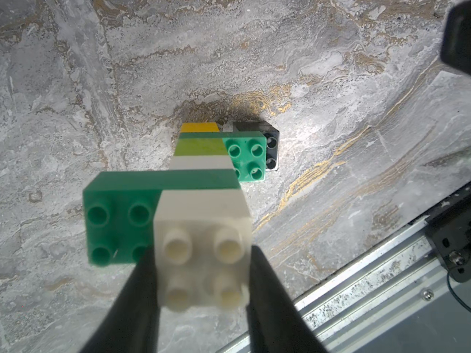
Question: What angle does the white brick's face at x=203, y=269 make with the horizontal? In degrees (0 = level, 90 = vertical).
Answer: 12°

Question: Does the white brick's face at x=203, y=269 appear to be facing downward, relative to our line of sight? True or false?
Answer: True

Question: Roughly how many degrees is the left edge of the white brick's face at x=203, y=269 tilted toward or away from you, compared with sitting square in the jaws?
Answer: 1° toward

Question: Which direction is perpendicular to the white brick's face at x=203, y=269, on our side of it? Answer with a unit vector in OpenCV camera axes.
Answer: (0.14, 0.19, -0.97)

